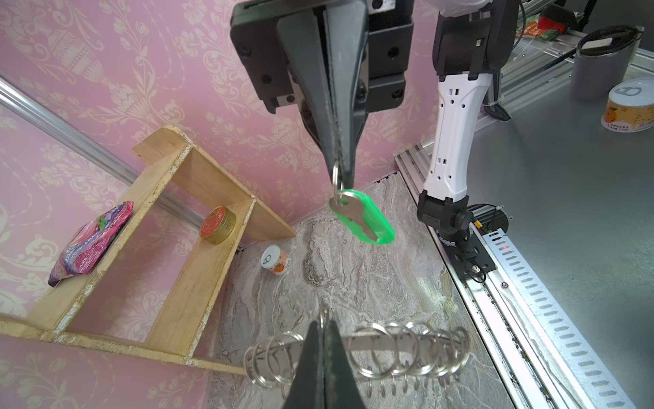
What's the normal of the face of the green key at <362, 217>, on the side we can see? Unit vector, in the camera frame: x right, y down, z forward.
[-0.08, 0.76, -0.64]

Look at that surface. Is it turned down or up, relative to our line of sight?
Down

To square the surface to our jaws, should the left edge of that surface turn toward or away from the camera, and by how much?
Turn it 6° toward the camera

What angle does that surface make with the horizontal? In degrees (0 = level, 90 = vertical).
88°

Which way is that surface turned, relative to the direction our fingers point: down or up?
Down

